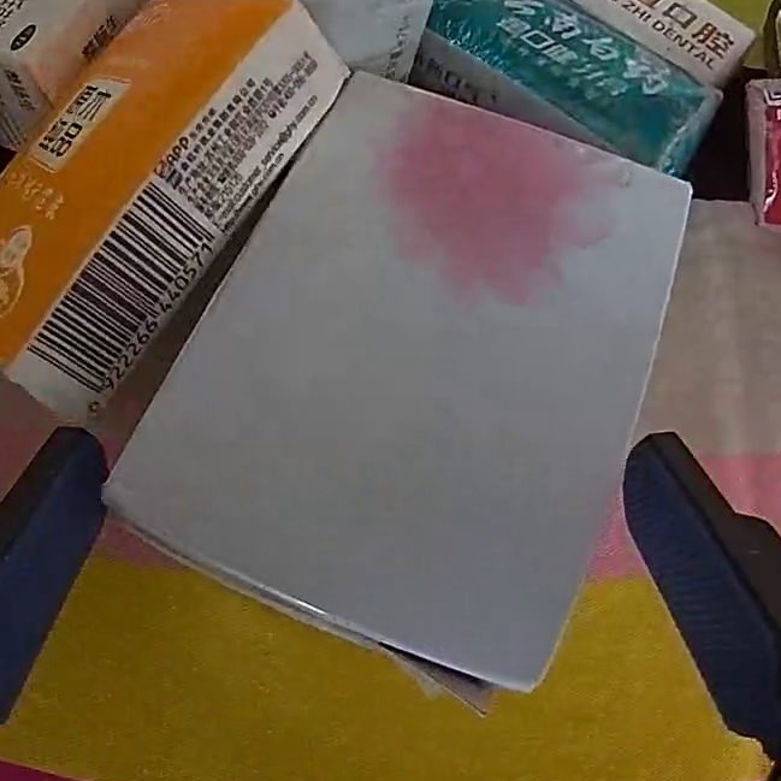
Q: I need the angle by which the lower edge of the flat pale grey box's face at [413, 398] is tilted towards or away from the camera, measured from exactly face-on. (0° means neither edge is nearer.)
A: 16 degrees towards the camera
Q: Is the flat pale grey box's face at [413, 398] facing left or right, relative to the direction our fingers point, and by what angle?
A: 2 degrees left
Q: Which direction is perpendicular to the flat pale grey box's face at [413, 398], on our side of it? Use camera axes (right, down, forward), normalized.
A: [0.02, -0.29, -0.96]
